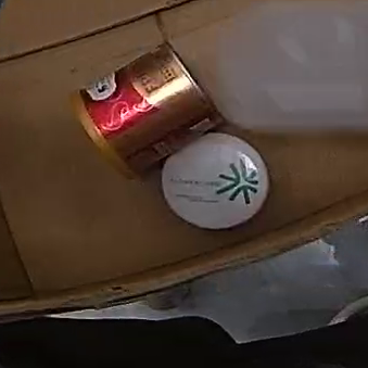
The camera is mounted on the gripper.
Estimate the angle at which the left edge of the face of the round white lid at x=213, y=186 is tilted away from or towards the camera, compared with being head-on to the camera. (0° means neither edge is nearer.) Away by 8°.
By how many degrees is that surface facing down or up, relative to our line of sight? Down by 3°.
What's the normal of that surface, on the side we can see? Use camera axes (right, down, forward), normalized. (-0.17, 0.05, -0.98)
